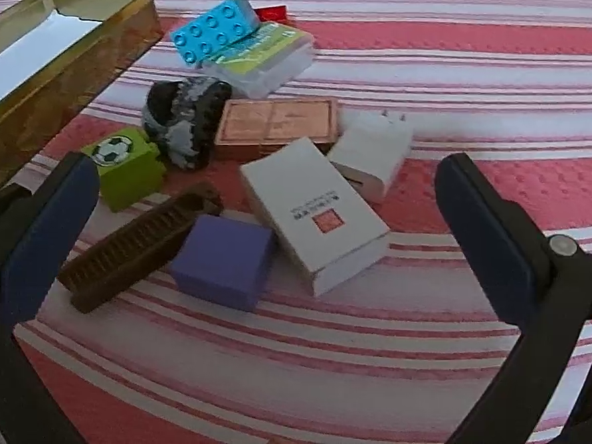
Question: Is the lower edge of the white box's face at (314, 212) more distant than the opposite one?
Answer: no

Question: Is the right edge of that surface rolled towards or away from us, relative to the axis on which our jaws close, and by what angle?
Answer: towards by 9°

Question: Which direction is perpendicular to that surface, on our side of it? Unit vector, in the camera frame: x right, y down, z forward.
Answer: [-0.11, -0.57, -0.81]

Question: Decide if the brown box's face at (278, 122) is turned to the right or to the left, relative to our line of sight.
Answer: left

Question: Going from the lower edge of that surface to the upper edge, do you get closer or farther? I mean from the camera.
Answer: farther

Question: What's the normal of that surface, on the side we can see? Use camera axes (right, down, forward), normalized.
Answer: [-0.11, -0.52, -0.84]

